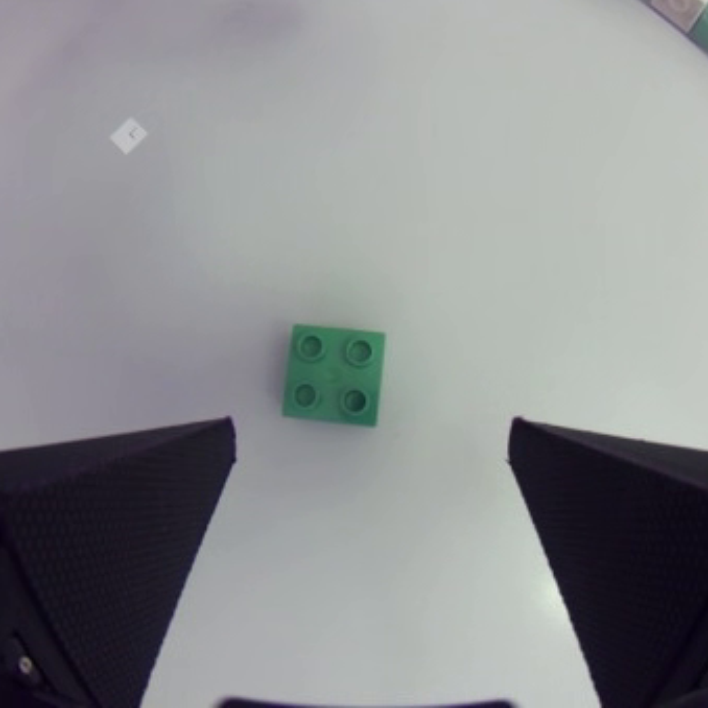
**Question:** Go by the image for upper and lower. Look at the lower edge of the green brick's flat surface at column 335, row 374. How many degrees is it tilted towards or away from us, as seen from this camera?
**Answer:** 5° towards us

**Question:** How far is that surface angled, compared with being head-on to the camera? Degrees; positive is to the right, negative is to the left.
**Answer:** -6

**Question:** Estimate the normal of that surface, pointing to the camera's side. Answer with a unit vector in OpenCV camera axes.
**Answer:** (-0.07, -0.13, -0.99)

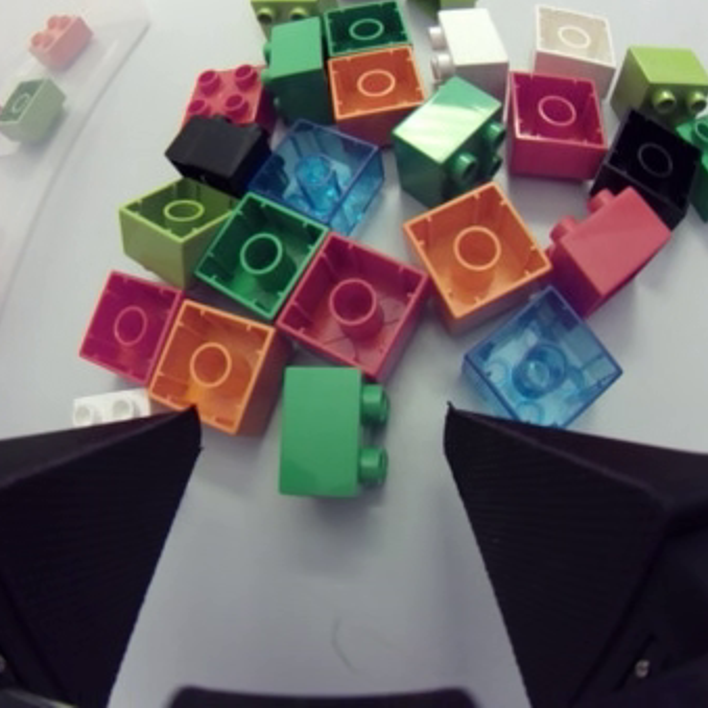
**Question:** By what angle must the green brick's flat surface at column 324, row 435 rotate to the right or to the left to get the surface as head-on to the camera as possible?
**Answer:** turn it 11° to the right

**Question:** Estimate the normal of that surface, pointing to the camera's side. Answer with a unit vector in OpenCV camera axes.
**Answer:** (-0.14, -0.21, -0.97)

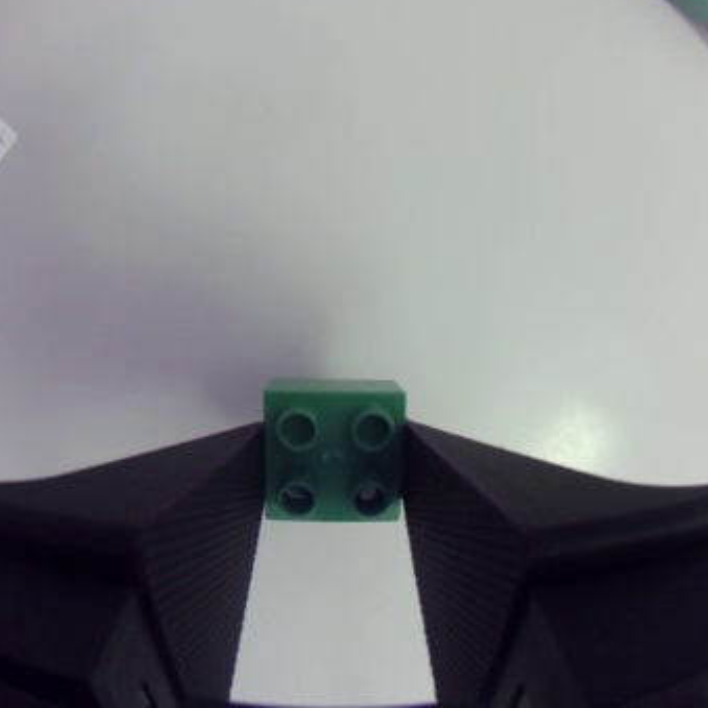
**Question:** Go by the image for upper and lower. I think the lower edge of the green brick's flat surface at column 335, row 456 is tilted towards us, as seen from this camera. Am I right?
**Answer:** no

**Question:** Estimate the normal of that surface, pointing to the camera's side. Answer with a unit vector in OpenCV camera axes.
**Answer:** (0.06, 0.11, -0.99)

